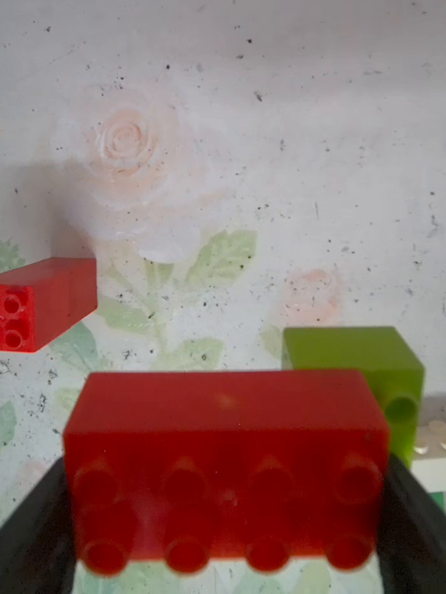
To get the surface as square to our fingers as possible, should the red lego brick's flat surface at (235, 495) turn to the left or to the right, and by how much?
Turn it 2 degrees to the left
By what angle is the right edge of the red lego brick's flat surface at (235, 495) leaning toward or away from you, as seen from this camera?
3 degrees away from me
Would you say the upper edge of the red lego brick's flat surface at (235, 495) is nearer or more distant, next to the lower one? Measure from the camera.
Nearer
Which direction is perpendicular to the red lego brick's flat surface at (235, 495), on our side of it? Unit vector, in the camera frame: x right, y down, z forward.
(0.01, 0.29, -0.96)
